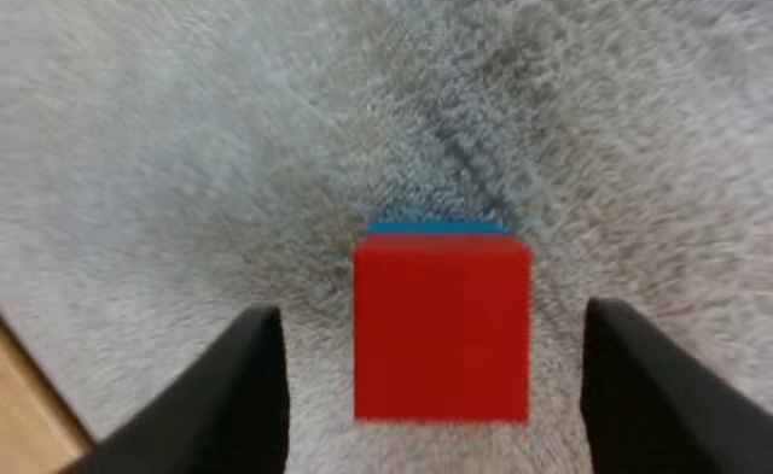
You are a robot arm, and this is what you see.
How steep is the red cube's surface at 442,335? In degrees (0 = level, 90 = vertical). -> 3°
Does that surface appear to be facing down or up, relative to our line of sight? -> down
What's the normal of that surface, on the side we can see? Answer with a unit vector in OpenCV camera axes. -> [-0.07, 0.10, -0.99]
